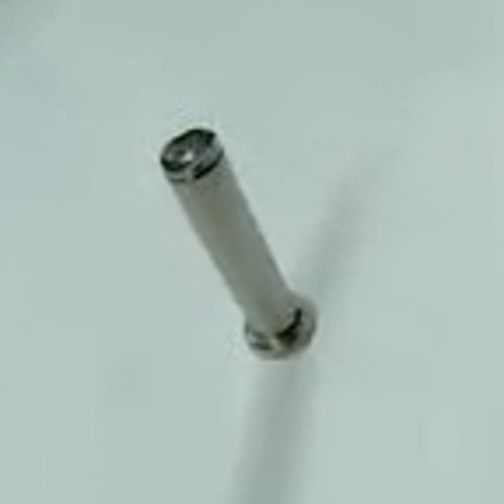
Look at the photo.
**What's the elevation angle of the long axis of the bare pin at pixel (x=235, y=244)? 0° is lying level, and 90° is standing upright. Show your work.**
Ends: lower (x=294, y=354); upper (x=179, y=133)
Axis, upper to lower (right, down, forward): x=0.32, y=0.62, z=0.71
Up: x=-0.34, y=-0.63, z=-0.70
Result: 89 degrees

